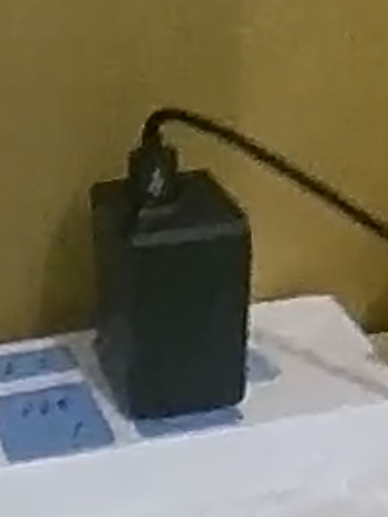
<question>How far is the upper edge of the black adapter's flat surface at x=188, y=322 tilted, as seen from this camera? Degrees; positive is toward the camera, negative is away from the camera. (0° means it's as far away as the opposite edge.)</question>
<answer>32</answer>
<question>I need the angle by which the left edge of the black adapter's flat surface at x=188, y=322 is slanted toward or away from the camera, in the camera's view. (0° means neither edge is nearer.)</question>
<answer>13° toward</answer>
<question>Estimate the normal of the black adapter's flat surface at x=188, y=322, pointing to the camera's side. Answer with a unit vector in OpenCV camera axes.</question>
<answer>[0.19, 0.48, -0.85]</answer>
